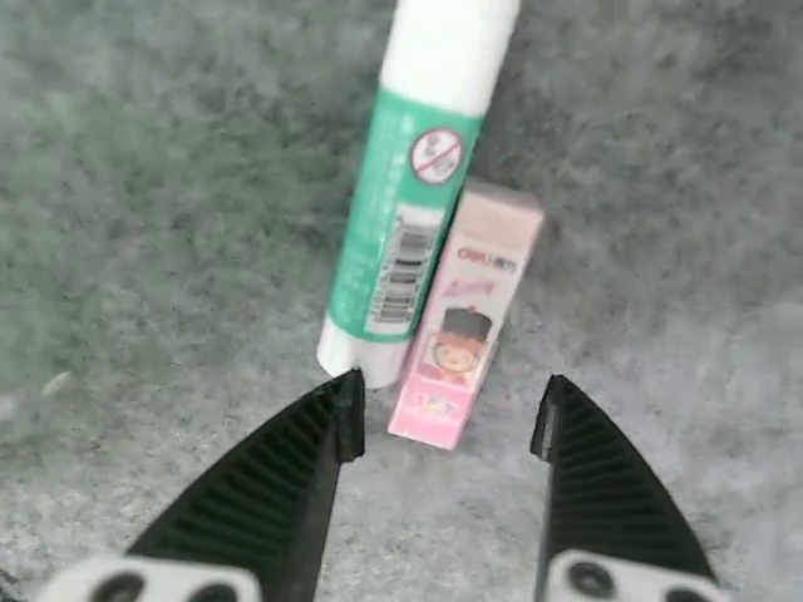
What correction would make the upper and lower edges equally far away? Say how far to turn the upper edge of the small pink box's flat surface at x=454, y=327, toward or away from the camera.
turn it 32° away from the camera
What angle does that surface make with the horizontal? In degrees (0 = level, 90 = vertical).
4°
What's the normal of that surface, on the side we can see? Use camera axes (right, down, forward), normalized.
x=-0.05, y=0.49, z=-0.87
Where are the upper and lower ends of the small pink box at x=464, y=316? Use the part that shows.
x=507, y=188 and x=421, y=443
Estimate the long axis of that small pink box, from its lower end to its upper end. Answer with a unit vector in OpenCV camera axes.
x=0.23, y=-0.85, z=-0.48
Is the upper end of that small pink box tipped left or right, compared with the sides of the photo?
right
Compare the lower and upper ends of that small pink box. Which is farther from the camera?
the lower end
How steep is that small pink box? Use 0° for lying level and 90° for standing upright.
2°
